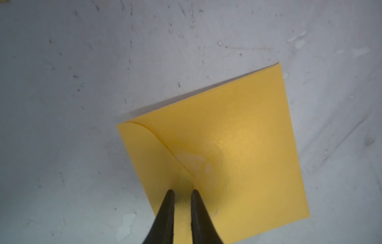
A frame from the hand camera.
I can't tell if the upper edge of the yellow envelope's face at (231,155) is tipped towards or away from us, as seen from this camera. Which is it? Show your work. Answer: Normal (right, down, forward): x=0.03, y=0.21, z=-0.98
Result: towards us
